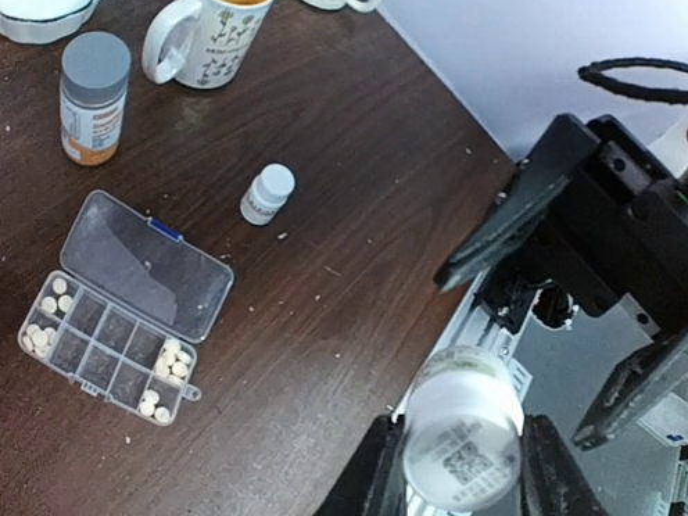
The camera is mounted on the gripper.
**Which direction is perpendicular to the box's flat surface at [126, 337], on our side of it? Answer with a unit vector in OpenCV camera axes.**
x=0.47, y=-0.32, z=-0.82

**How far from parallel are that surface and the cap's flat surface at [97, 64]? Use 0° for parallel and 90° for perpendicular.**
1°.

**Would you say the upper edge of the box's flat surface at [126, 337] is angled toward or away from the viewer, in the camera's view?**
Away from the viewer.

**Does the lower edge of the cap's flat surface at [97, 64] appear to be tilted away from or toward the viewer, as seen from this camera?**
Toward the viewer.

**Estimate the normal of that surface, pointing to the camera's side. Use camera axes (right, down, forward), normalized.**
x=0.45, y=-0.31, z=-0.84

